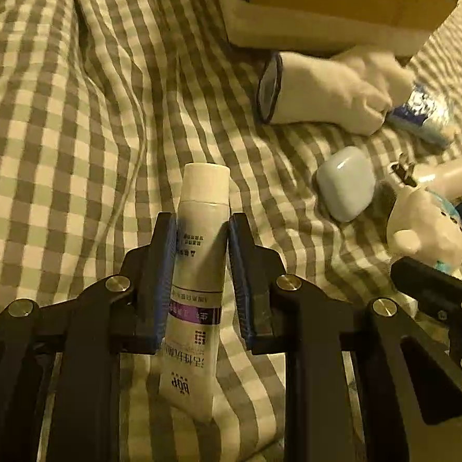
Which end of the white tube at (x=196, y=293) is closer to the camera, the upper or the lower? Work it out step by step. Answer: Ends: lower (x=182, y=420); upper (x=210, y=163)
Axis, upper to lower (right, down, forward): [-0.10, 0.99, 0.09]
Result: the upper end
